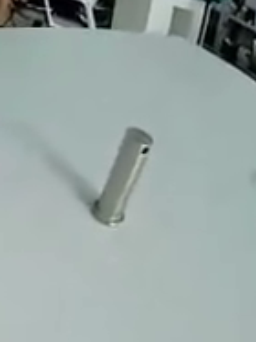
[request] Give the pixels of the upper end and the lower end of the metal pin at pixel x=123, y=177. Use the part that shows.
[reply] x=142, y=130 and x=102, y=223
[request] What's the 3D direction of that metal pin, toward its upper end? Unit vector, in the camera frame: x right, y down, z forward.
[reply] x=0.39, y=-0.80, z=-0.45
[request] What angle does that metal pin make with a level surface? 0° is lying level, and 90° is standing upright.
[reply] 89 degrees
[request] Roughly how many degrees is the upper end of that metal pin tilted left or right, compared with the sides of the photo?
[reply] 23 degrees right
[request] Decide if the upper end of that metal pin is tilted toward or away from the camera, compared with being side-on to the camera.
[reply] Toward
